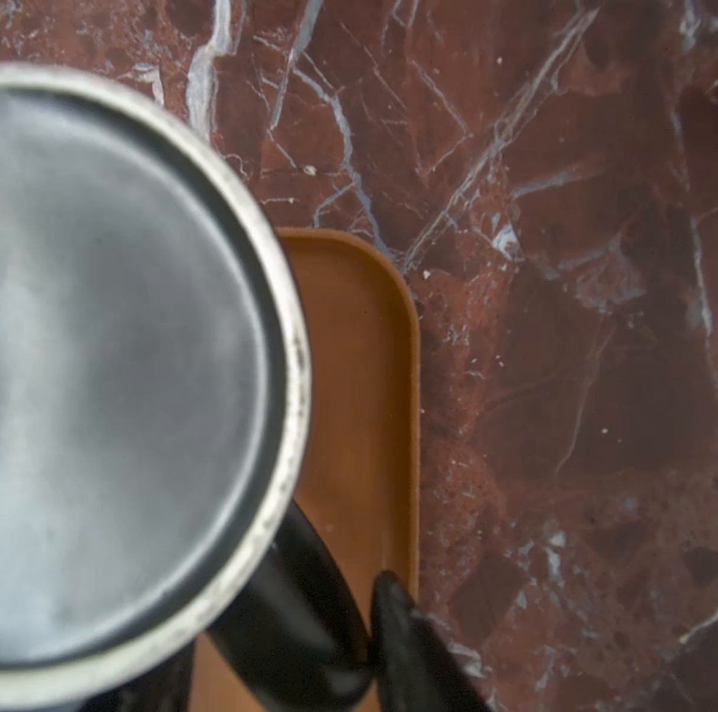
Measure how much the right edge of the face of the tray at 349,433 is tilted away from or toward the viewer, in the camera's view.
9 degrees away from the viewer.
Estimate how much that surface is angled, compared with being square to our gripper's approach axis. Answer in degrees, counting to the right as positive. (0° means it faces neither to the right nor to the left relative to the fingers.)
-1
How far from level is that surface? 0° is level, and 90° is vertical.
1 degree.
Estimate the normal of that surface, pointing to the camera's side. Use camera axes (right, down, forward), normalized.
x=0.18, y=-0.02, z=-0.98
